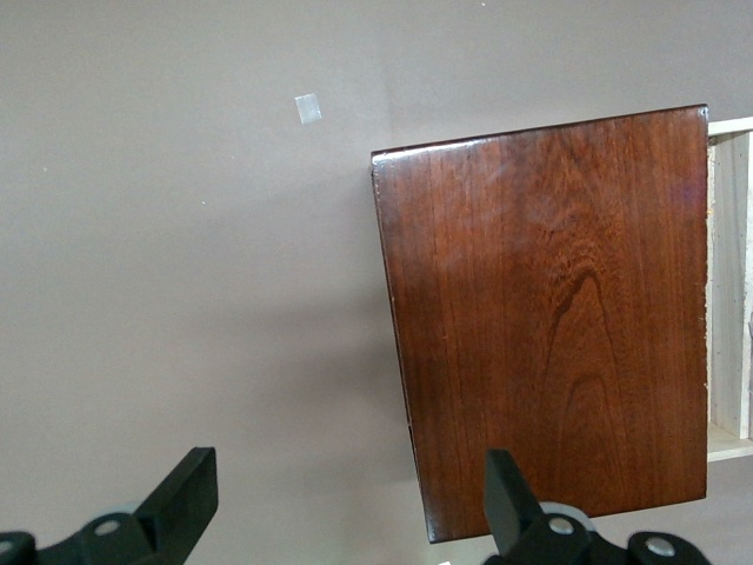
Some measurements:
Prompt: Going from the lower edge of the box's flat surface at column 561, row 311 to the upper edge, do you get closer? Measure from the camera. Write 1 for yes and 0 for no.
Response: 1

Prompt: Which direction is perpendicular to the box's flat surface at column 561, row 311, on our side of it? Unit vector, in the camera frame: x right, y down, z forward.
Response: (0.04, 0.19, -0.98)

